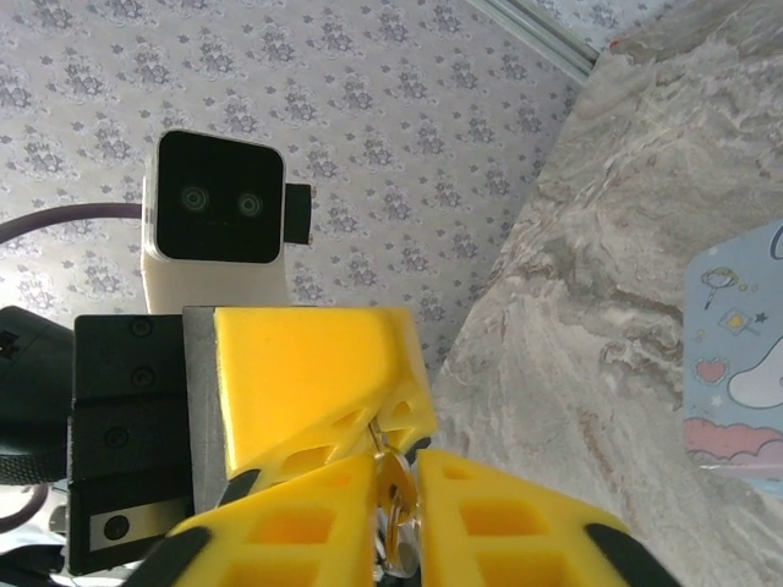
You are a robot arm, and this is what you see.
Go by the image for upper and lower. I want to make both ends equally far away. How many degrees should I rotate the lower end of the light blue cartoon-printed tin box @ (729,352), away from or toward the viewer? turn it 26 degrees away from the viewer
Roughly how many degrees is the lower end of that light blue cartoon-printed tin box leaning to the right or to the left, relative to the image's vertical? 1 degree to the left
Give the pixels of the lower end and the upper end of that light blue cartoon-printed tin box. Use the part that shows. (728,486) and (730,223)
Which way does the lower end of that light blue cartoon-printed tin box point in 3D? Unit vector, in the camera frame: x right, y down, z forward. [-0.30, 0.86, -0.41]
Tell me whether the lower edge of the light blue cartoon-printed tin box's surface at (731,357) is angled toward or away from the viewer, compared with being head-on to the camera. toward the viewer
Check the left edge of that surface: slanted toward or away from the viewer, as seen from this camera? away from the viewer
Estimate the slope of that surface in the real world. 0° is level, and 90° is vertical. 1 degree
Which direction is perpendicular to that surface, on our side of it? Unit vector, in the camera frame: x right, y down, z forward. [-0.87, -0.43, -0.26]
